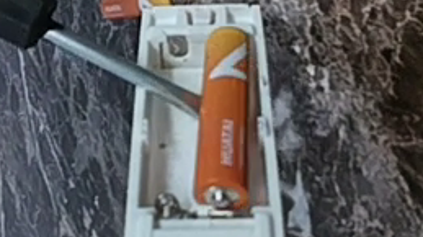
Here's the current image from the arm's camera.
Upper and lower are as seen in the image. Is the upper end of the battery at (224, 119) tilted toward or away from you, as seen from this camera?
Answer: away
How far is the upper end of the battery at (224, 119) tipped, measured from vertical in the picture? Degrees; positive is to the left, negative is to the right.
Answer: -2
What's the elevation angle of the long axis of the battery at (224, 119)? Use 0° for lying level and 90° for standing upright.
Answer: 31 degrees
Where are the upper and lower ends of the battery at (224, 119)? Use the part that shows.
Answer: (228, 28) and (220, 209)
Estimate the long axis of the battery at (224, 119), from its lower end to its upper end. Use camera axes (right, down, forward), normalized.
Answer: x=0.05, y=-0.80, z=0.59
